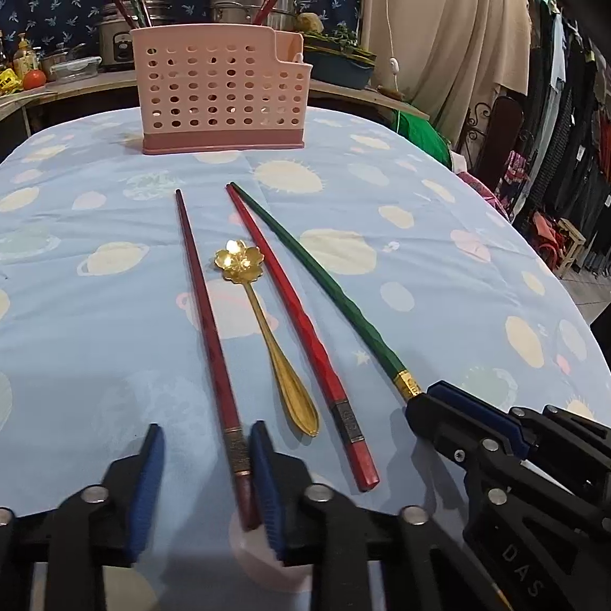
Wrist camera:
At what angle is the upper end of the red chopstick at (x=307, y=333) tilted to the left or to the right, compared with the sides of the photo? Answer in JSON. {"direction": "left", "degrees": 25}
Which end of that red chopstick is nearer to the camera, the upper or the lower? Lower.
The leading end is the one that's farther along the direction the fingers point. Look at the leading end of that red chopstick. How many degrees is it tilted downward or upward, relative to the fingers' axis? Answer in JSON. {"direction": "up", "degrees": 38}
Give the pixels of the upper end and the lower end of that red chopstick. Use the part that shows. (x=227, y=185) and (x=371, y=489)
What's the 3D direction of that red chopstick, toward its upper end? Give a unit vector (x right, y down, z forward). [-0.38, -0.71, 0.59]
